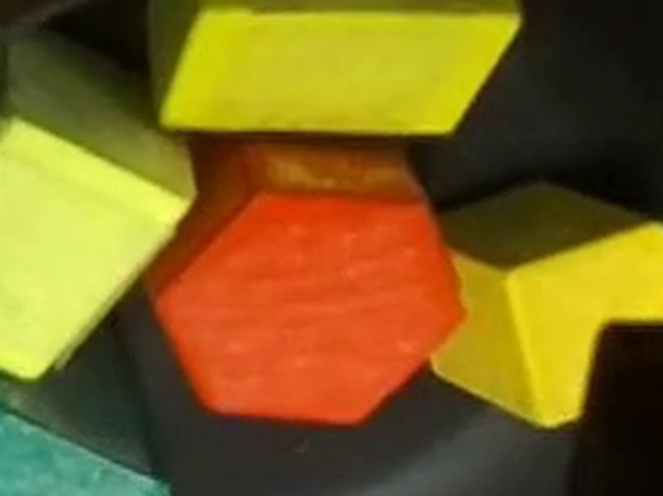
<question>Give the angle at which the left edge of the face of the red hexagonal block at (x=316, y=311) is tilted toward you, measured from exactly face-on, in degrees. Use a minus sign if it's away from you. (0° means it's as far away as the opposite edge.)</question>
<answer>14</answer>
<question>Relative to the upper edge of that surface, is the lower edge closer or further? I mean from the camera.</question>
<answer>Further.</answer>
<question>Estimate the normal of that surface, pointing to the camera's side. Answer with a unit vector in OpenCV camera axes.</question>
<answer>x=0.19, y=0.60, z=-0.78</answer>
